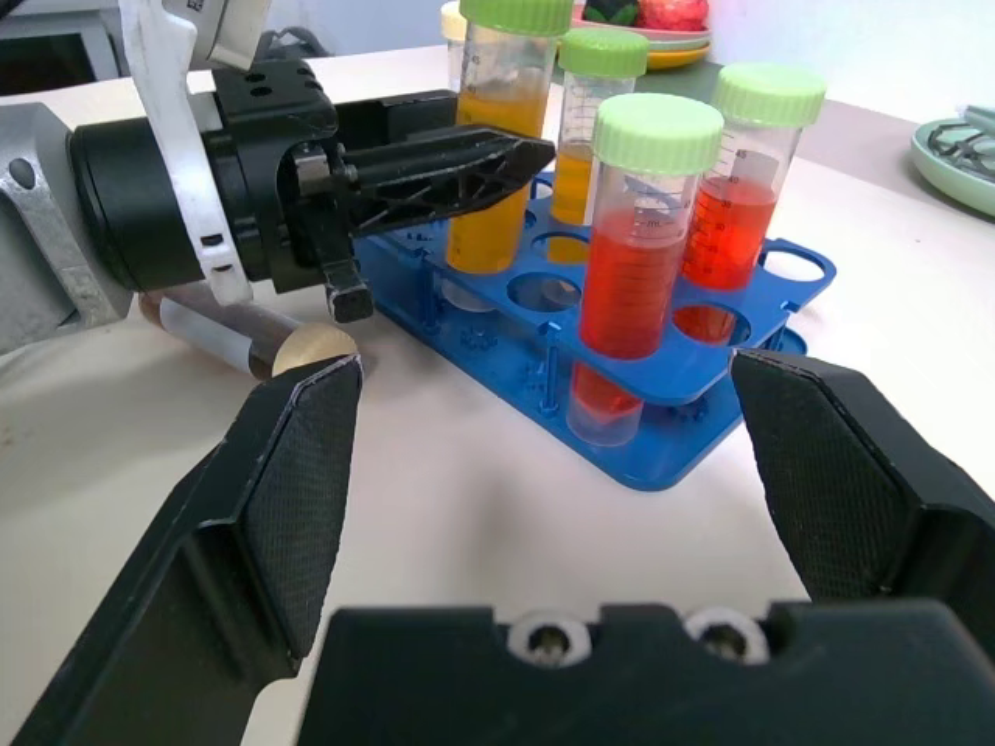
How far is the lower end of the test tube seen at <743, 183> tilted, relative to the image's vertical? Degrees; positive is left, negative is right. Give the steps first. Ends: lower <712, 288>; upper <778, 64>
Result: 16
